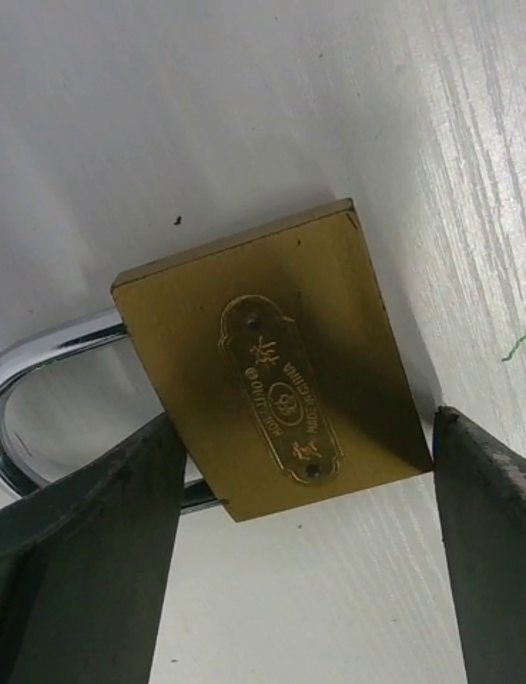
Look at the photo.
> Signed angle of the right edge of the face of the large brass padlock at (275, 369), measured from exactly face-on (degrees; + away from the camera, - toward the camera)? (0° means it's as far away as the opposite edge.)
-3
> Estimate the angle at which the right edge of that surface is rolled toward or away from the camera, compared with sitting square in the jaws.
0°.
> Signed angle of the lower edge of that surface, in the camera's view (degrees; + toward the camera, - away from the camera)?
-30
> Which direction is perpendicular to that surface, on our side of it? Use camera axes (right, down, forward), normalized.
x=-0.06, y=0.46, z=-0.89
